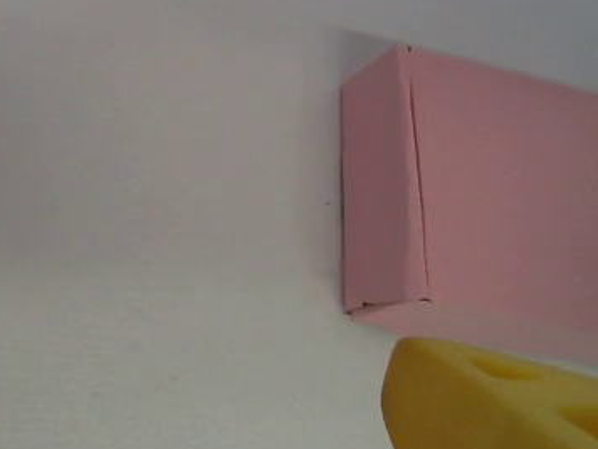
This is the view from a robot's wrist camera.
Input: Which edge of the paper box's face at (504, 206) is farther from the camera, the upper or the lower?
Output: the upper edge
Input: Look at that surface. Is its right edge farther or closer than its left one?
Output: farther
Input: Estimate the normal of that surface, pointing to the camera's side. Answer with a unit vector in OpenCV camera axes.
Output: (0.49, -0.18, -0.85)
